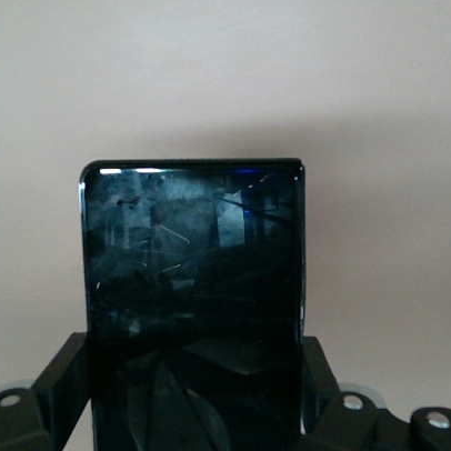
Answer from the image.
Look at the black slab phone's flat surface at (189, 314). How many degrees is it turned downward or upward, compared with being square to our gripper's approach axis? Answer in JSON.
{"direction": "down", "degrees": 1}

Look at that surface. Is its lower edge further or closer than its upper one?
further

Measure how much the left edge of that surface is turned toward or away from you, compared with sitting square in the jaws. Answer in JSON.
{"direction": "away", "degrees": 4}

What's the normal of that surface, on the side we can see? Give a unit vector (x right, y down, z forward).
[-0.06, 0.19, -0.98]

